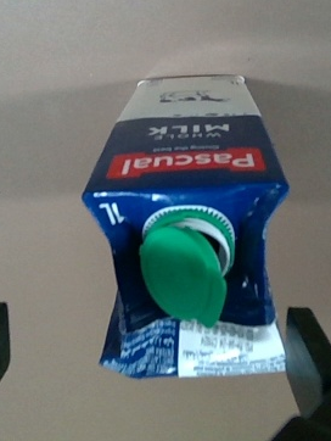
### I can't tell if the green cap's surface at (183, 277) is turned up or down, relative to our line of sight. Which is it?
down

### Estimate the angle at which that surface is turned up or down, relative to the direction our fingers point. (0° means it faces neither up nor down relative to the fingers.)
3° down

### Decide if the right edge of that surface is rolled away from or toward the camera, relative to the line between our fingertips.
toward

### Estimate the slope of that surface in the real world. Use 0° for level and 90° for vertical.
27°

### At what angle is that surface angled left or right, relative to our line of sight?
28° left

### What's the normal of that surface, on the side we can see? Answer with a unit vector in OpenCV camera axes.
x=-0.46, y=0.26, z=-0.85

